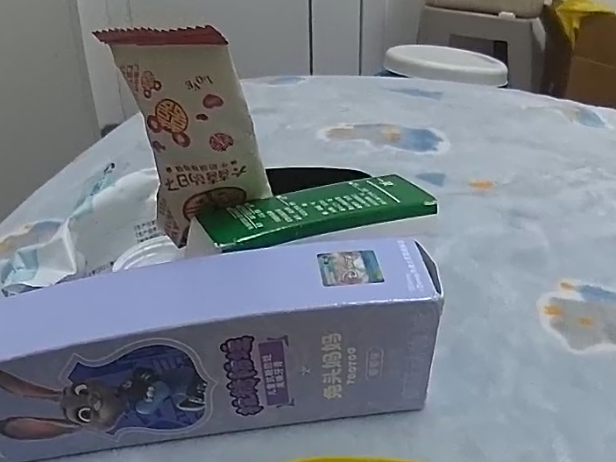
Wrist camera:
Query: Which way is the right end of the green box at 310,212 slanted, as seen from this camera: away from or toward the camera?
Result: away from the camera
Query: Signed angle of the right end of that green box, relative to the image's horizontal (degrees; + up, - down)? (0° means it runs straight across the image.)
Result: 12
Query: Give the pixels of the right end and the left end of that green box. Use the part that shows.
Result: 435,190 and 186,243
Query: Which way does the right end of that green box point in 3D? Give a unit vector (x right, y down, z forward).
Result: (0.91, -0.21, 0.36)
